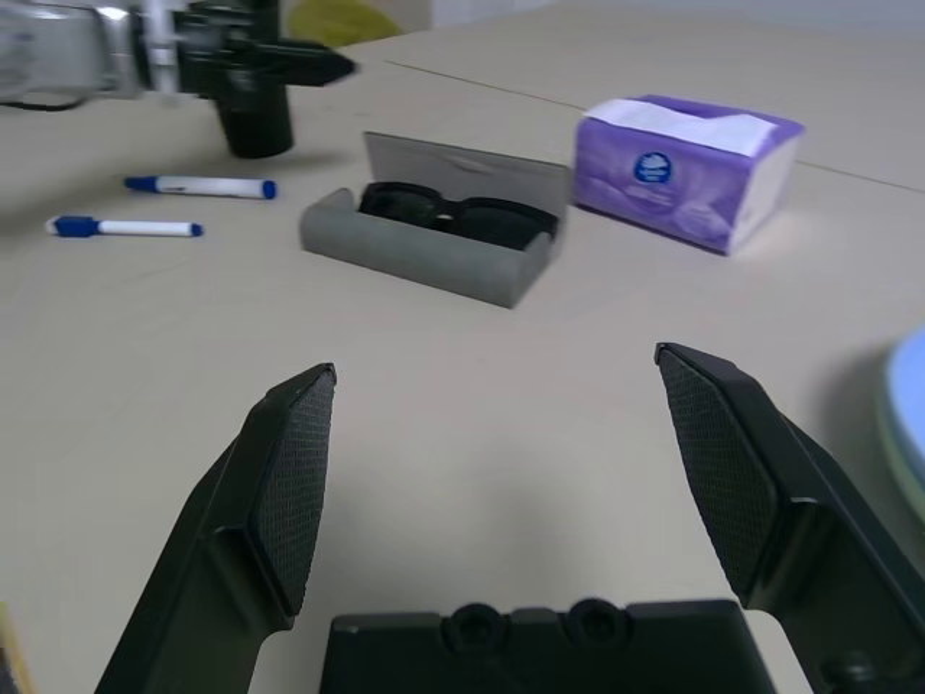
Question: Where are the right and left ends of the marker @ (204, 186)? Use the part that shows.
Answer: (276, 189) and (124, 182)

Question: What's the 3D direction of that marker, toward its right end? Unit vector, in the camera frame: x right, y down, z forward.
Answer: x=0.99, y=0.08, z=-0.09

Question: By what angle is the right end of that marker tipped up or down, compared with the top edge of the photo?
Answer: Down by 3 degrees.

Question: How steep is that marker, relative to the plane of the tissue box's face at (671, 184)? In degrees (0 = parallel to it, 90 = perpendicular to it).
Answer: 34 degrees.

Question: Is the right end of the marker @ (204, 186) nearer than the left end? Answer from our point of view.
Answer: Yes.

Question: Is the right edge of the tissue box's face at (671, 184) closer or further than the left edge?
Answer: Closer.

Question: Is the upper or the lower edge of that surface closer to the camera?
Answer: Upper.

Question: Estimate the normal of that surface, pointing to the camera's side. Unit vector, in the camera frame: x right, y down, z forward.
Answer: x=-0.65, y=0.46, z=-0.60

